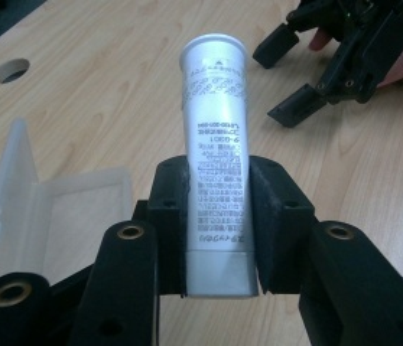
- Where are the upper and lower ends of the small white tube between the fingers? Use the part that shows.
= (212, 34) and (220, 296)
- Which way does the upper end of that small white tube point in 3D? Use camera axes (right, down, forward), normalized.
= (-0.01, -0.92, 0.40)
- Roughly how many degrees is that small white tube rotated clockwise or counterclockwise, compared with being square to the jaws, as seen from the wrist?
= 0°
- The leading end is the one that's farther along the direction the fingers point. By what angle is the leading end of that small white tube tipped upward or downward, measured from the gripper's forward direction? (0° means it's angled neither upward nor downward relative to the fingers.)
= 48° upward
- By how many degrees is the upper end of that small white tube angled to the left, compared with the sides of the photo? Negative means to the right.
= 2
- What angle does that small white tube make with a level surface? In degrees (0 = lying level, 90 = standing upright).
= 11°
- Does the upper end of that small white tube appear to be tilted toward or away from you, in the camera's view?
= away from me
